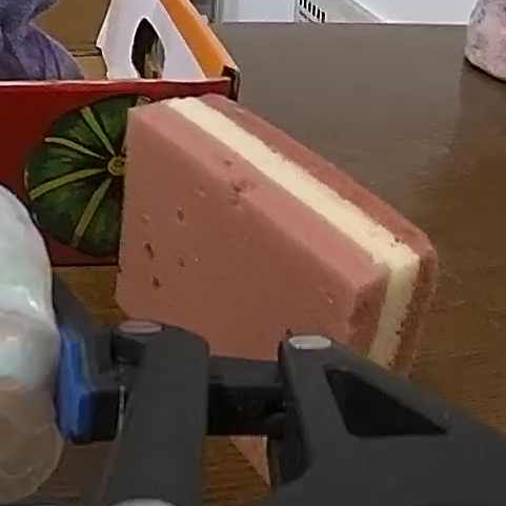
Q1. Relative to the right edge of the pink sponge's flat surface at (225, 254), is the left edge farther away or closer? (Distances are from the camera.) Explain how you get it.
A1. Normal (right, down, forward): (-0.79, 0.21, -0.57)
Result: Farther away.

